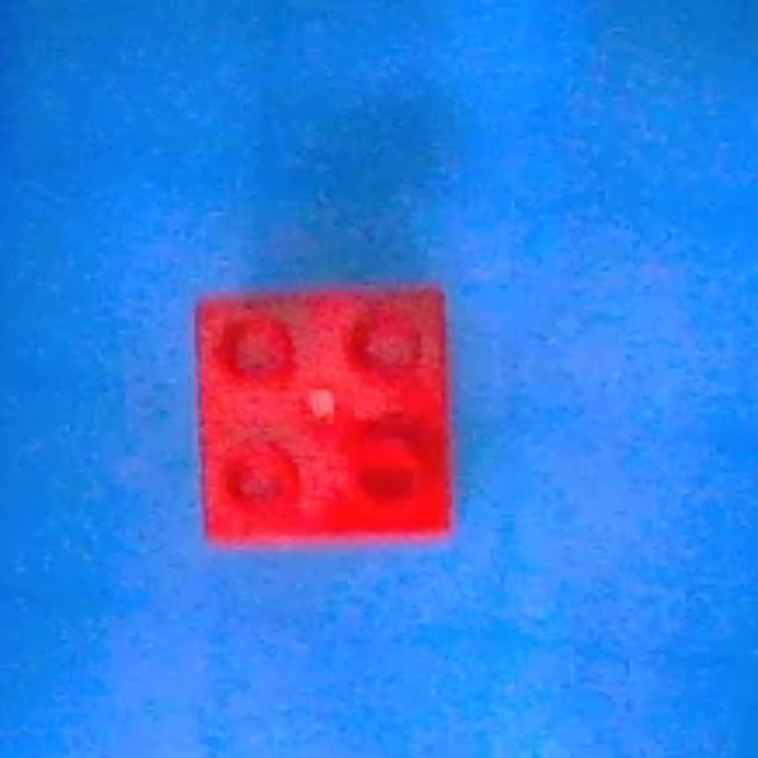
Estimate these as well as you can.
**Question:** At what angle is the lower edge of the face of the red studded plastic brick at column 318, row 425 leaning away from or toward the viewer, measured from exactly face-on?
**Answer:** 4° away

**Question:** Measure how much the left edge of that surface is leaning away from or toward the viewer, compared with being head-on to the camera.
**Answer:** 5° away

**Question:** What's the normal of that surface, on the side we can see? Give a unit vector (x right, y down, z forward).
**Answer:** (-0.04, 0.04, -1.00)

